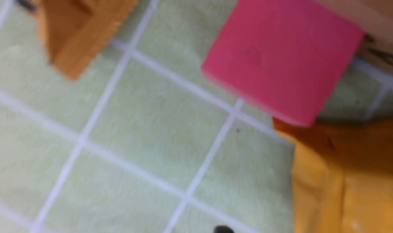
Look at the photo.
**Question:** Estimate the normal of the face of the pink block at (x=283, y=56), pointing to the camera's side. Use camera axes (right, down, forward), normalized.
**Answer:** x=-0.04, y=0.02, z=-1.00

